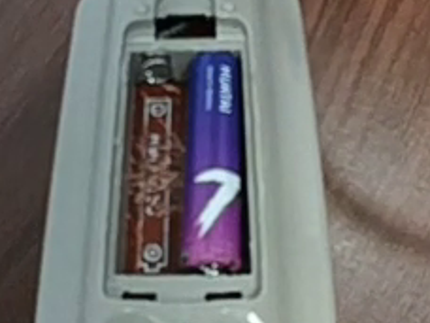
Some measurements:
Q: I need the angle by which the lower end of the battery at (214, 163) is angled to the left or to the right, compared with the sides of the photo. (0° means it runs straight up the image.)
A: 0°
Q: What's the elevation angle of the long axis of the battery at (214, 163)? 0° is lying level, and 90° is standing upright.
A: 12°
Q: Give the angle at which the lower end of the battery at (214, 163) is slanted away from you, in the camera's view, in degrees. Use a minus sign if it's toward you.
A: -30
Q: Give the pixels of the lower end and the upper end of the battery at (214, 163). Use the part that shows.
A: (214, 274) and (213, 51)
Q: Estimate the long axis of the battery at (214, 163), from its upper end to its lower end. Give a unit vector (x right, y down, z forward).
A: [0.00, 0.87, -0.49]
